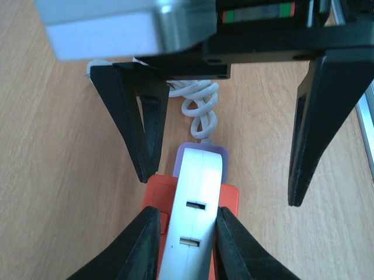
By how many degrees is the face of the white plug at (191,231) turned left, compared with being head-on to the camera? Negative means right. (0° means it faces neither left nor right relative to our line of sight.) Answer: -3
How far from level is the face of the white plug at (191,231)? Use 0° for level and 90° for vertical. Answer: 8 degrees
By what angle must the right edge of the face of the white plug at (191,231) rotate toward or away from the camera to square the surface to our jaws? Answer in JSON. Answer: {"turn": "toward", "degrees": 2}
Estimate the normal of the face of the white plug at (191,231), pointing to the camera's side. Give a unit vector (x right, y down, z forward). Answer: [0.03, -0.42, -0.91]
